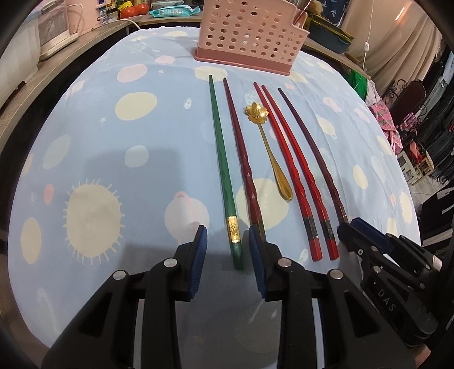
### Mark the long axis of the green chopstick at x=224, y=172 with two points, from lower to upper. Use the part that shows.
x=239, y=270 and x=209, y=74

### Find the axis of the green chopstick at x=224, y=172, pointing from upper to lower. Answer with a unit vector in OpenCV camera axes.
[0.14, 0.89, -0.43]

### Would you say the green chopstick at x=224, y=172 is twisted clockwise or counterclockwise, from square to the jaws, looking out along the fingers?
CCW

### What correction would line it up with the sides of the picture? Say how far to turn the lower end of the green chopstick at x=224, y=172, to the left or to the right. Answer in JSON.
{"turn": "left", "degrees": 9}

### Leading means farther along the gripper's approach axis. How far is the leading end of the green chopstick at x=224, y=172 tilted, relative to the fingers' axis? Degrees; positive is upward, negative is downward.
49

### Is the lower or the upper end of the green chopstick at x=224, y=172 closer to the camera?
lower

